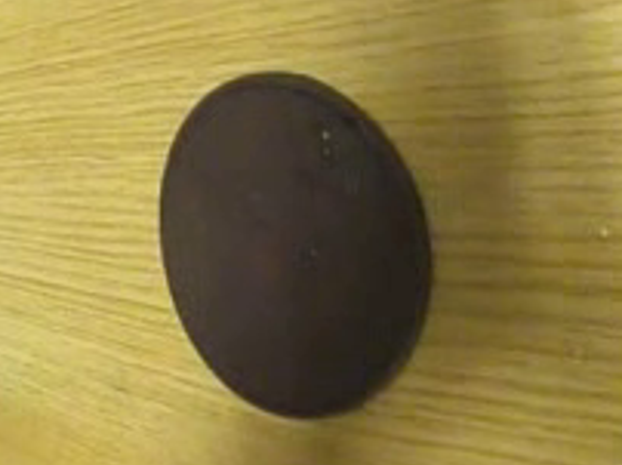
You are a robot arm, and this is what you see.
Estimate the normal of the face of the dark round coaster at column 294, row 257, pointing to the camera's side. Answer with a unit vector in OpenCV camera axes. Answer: (-0.62, 0.22, -0.75)
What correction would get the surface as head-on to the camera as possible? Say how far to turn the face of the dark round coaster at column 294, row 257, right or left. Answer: Turn it right by 41°.
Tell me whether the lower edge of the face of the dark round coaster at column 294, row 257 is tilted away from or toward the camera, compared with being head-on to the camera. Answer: Away from the camera.
